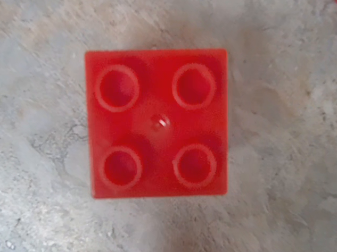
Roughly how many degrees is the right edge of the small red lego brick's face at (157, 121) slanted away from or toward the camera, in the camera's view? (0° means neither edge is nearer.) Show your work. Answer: Normal (right, down, forward): [-0.05, 0.15, -0.99]
Result: Toward the camera by 4°
